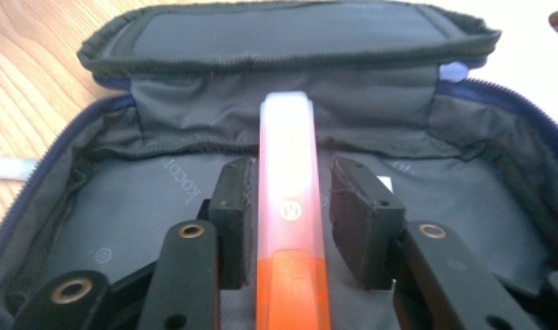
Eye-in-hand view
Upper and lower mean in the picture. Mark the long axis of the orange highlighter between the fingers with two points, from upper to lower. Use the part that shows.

x=285, y=93 and x=294, y=329

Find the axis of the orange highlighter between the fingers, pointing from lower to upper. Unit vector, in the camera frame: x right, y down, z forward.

[-0.02, -0.87, 0.49]

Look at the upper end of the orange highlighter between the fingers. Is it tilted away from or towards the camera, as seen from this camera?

Away from the camera

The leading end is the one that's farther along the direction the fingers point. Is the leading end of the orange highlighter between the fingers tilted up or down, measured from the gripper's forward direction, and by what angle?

Up by 43°

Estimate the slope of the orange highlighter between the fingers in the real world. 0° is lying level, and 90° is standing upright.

7°

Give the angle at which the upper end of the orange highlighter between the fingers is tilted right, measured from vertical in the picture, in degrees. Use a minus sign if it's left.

-2

